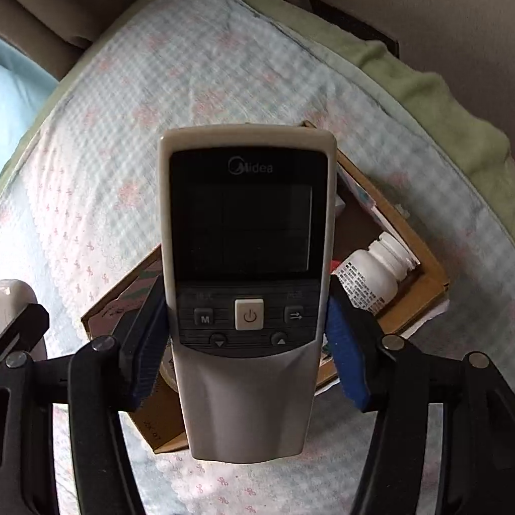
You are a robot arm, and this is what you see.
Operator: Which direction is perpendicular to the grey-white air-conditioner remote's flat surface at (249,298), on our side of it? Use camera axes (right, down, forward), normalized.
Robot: (0.06, 0.24, -0.97)
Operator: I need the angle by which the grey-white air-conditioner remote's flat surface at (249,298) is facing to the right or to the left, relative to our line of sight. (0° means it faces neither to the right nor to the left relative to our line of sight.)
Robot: right by 2 degrees
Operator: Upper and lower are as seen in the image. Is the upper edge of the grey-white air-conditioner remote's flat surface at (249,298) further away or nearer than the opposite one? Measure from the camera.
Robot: nearer
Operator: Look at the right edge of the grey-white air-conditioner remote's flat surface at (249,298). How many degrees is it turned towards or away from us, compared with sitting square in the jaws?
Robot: away by 1 degree
